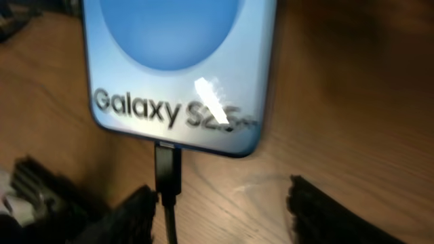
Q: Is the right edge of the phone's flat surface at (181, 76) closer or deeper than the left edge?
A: closer
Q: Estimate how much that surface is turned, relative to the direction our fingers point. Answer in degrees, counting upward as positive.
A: 13
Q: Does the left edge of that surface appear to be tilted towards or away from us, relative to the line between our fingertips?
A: away from us
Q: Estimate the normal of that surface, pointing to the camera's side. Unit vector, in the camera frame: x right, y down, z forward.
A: [-0.30, 0.19, -0.94]
